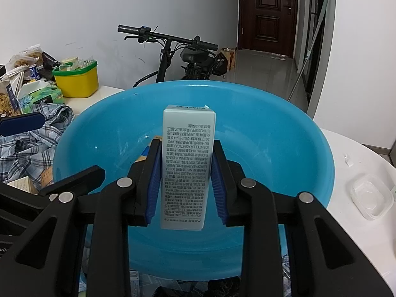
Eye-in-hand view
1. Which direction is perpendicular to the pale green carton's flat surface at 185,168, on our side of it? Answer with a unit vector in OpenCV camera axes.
x=0.08, y=0.28, z=-0.96
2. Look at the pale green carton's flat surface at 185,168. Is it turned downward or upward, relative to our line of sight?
down
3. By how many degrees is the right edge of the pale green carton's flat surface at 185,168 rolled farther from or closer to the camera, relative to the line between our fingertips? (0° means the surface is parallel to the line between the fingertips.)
0 degrees
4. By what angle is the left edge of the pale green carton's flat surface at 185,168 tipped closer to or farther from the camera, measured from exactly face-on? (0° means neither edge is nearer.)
closer by 1 degree
